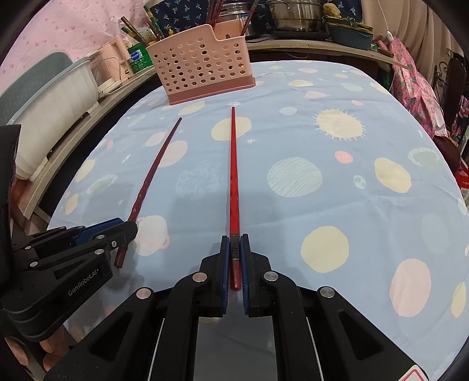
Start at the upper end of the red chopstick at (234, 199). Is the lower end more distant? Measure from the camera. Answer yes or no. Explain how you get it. Ends: lower (235, 290); upper (233, 107)
Axis, upper to lower (right, down, forward): [0.01, 0.77, -0.64]
Result: No
